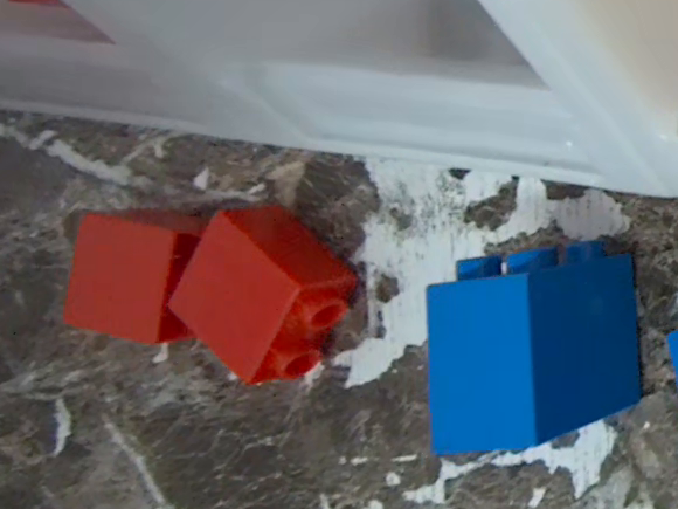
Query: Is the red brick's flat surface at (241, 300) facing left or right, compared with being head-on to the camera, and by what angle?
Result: 57 degrees left.
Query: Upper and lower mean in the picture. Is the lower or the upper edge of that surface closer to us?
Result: The upper edge.
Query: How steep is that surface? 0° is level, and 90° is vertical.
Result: 1 degree.
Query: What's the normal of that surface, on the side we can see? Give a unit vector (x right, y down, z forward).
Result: [-0.81, 0.07, -0.59]
